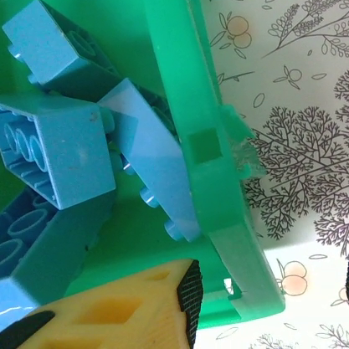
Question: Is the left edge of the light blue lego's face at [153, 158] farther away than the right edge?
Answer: yes

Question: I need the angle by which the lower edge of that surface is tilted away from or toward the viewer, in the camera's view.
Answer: 3° toward

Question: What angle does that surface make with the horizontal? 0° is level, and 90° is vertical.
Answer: 1°

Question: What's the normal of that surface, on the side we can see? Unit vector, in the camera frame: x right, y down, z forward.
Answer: x=-0.36, y=0.01, z=-0.93

